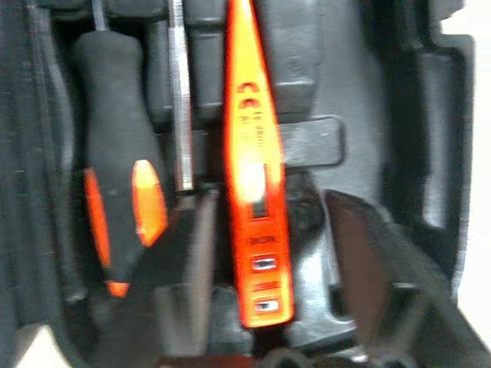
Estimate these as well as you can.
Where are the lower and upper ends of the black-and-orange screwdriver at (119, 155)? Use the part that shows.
(133, 294) and (105, 0)

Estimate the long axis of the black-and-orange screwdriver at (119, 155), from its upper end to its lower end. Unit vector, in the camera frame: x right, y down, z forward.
[0.08, 1.00, 0.05]

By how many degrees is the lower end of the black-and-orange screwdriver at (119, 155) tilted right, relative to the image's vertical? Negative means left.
6

